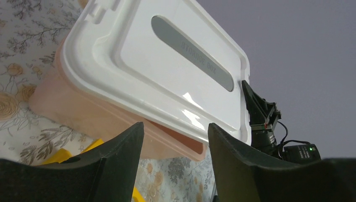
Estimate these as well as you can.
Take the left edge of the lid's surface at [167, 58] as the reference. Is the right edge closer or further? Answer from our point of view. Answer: Further.
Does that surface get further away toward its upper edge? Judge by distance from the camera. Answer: Yes.
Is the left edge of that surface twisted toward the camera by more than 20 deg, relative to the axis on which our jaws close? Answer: Yes.
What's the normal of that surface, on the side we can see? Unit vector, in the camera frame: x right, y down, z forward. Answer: [0.66, -0.25, -0.71]
